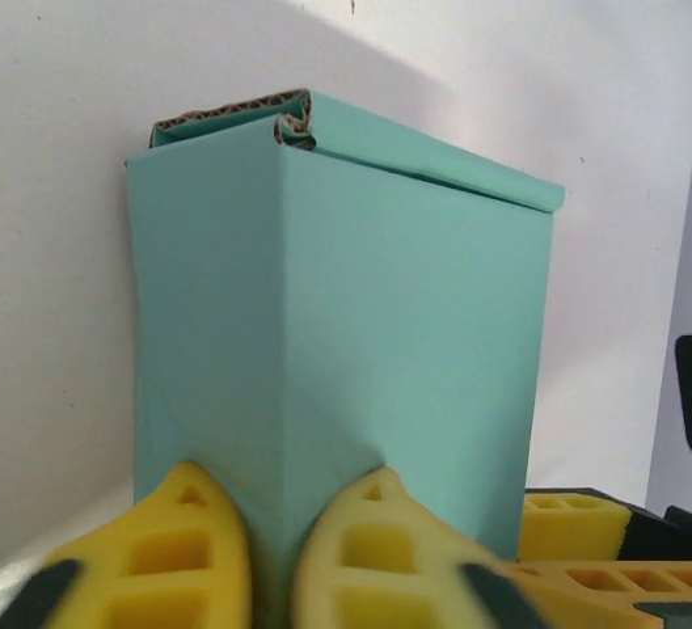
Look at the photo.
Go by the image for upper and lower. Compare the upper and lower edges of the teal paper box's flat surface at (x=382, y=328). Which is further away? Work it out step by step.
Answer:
Normal (right, down, forward): x=0.80, y=0.11, z=-0.59
Result: the lower edge
